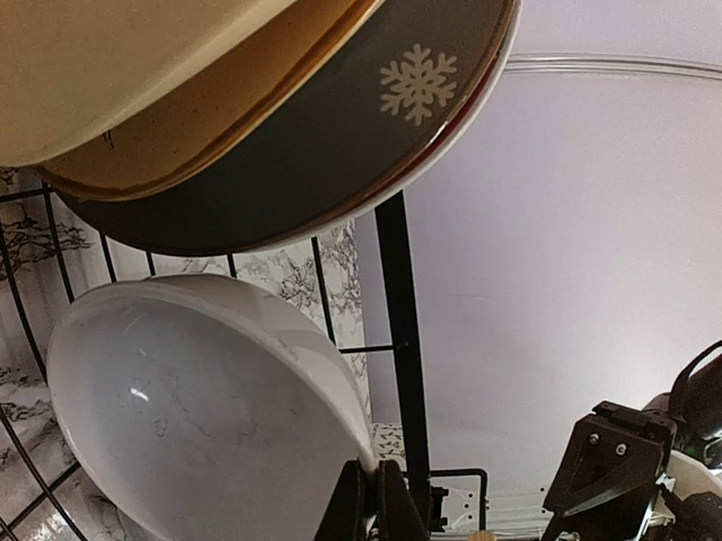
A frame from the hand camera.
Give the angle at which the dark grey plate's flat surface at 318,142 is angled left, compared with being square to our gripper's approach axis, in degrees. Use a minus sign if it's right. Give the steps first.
Normal (right, down, forward): [-0.09, 0.36, -0.93]
Fingers: [0.02, -0.39, 0.92]
Result: 4
